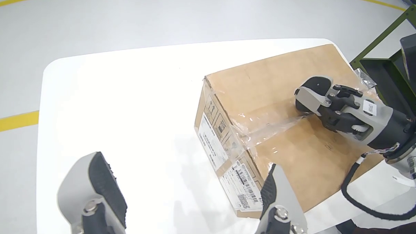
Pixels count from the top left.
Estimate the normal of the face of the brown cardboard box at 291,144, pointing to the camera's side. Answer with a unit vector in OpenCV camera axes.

x=0.19, y=-0.52, z=-0.83

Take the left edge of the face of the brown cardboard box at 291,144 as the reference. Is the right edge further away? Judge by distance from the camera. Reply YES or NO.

YES

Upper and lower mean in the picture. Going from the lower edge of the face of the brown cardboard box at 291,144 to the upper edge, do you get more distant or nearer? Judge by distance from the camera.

more distant

